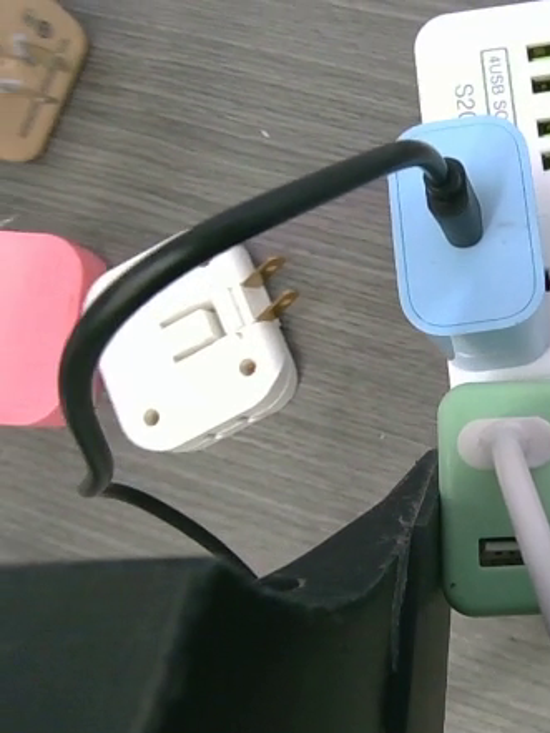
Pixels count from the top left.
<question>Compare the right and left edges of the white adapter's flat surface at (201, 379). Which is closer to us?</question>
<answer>Right.</answer>
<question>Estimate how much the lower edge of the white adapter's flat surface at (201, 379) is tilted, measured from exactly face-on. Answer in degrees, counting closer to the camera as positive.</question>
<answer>10</answer>
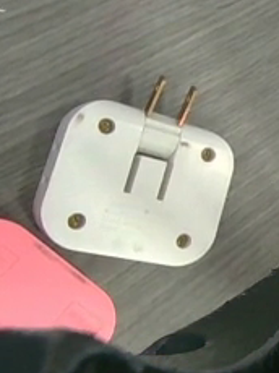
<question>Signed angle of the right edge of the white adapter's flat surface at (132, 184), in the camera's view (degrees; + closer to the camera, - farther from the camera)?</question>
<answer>-16</answer>
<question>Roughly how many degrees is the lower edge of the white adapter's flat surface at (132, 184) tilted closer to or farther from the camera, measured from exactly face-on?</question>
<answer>Farther by 3 deg.</answer>
